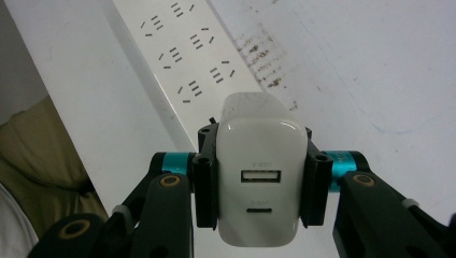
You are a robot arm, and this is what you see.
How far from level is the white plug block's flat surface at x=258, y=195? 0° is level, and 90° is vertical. 22 degrees.
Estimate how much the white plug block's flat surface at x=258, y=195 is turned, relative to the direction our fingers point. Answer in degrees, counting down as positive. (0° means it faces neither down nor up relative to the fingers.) -1
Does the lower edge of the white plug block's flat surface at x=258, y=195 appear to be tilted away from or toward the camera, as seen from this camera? Away.
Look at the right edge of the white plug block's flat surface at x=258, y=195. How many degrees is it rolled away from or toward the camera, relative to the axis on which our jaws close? 1 degree toward.
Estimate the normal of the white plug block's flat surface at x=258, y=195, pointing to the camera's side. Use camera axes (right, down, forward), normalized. [-0.01, 0.29, -0.96]
